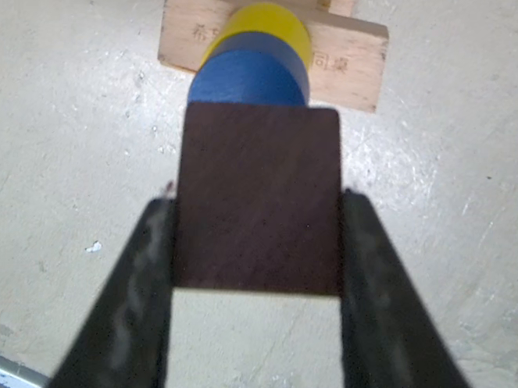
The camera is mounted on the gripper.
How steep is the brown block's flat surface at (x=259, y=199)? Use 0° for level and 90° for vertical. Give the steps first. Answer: Normal (right, down, forward): (-0.02, -0.08, -1.00)
Up: (-0.18, 0.51, -0.84)
Result: 37°
